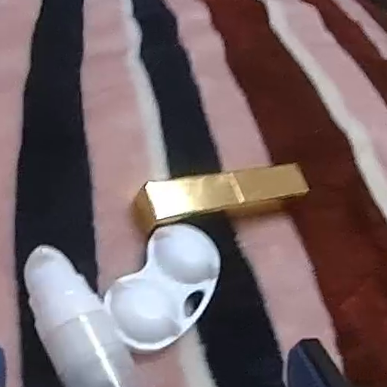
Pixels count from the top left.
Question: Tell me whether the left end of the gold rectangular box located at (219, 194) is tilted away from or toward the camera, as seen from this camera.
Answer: toward the camera

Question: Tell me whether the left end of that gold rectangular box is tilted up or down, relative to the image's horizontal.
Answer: down

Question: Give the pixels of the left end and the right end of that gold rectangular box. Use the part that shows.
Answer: (132, 207) and (307, 182)

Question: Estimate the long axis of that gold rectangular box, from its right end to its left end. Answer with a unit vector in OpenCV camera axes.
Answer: x=-0.85, y=0.12, z=-0.51

